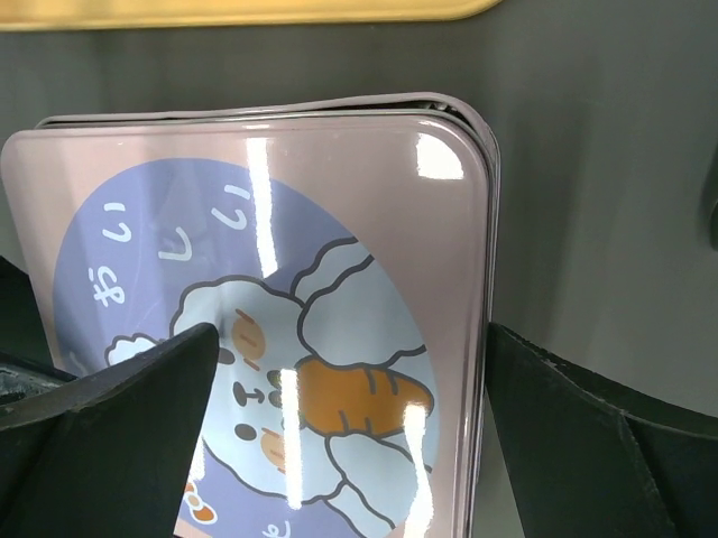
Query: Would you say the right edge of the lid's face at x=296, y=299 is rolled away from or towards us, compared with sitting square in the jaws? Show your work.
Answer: Normal (right, down, forward): x=-0.33, y=0.28, z=-0.90
Line between the fingertips: x=1.00, y=0.01, z=0.01
Result: towards
